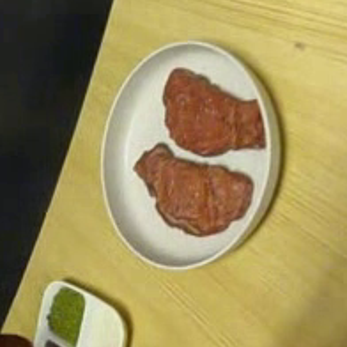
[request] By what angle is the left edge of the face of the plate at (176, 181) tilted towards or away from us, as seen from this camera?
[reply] 46 deg away
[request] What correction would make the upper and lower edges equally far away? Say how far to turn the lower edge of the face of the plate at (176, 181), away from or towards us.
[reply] Turn it 1 deg towards us
